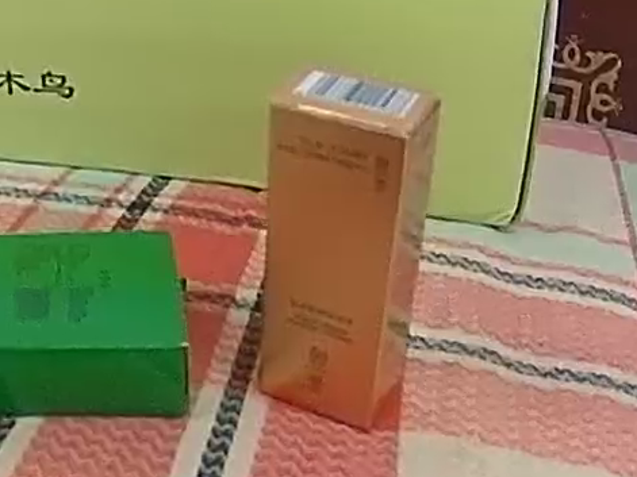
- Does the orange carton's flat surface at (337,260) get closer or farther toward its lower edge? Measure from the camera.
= farther
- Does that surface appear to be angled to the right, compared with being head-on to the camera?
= no
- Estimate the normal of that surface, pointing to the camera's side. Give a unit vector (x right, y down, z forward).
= (-0.35, 0.47, -0.81)
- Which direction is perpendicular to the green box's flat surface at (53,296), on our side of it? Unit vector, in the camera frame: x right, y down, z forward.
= (0.12, -0.88, -0.45)
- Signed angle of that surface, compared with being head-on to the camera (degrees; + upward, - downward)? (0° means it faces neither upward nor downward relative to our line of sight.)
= 59
